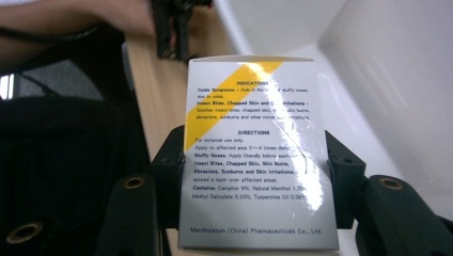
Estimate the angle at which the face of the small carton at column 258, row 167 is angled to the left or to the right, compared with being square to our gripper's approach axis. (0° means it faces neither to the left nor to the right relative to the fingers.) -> left by 1°
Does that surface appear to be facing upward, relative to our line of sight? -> yes
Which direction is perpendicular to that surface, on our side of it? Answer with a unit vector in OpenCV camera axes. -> x=-0.01, y=-0.31, z=-0.95
